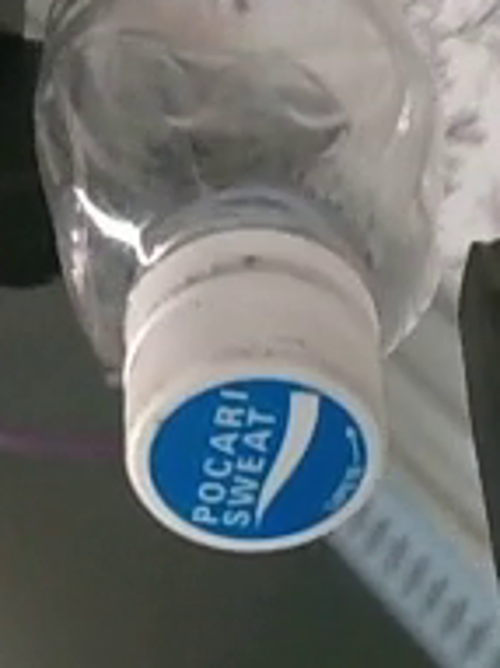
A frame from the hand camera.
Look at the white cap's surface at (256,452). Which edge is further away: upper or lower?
The lower edge.
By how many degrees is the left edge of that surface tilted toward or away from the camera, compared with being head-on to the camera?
Toward the camera by 2°.
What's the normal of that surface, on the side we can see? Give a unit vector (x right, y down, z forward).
x=0.03, y=0.59, z=-0.81
